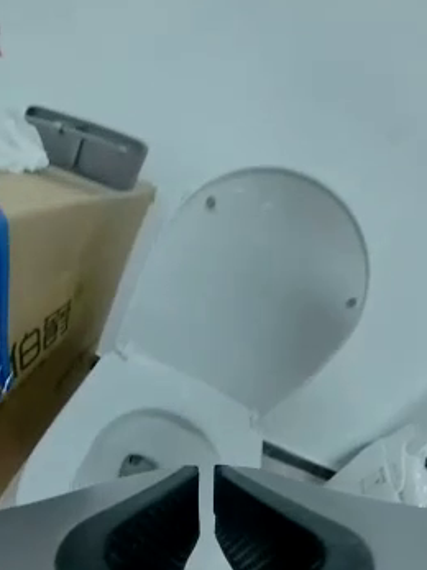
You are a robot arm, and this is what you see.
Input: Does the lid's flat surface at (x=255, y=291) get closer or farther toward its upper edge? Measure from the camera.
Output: closer
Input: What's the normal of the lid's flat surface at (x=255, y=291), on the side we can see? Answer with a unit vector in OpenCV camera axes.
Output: [-0.07, 0.24, -0.97]
